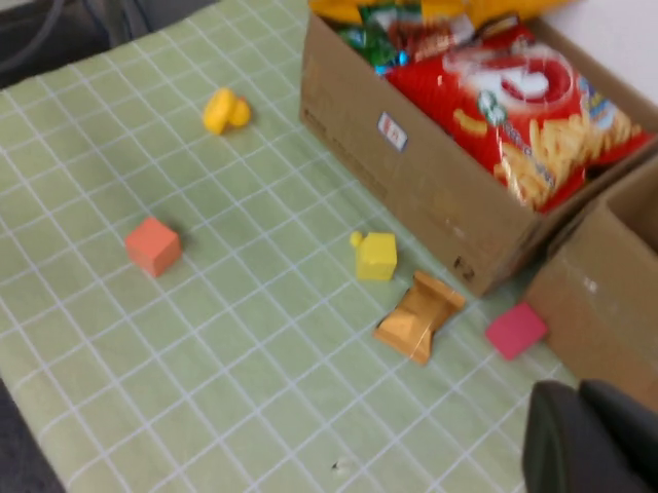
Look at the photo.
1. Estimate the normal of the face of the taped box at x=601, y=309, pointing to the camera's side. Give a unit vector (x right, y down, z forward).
(-0.77, 0.51, -0.37)
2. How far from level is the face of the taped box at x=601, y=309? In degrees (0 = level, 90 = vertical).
85 degrees
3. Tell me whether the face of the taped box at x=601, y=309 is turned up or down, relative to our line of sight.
Down
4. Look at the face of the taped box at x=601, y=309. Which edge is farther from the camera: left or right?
The left edge
